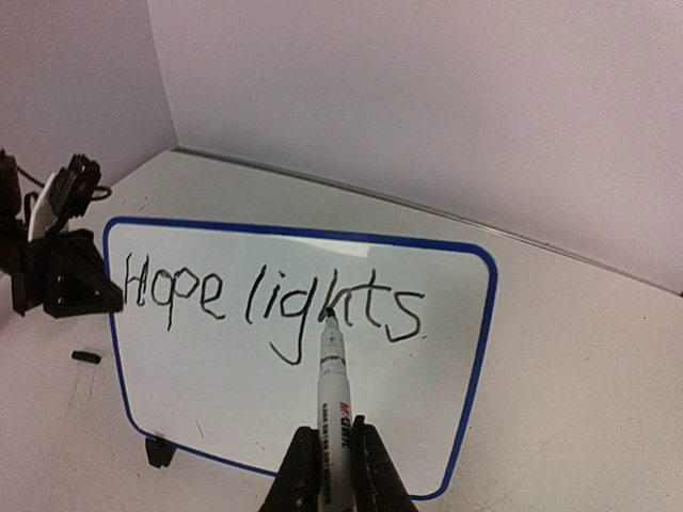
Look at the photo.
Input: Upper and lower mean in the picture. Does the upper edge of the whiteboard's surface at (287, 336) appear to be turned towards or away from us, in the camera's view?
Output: Towards us.
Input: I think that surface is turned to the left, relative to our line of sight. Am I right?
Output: Yes.
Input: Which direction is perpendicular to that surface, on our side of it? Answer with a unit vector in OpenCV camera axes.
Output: x=-0.16, y=0.14, z=-0.98
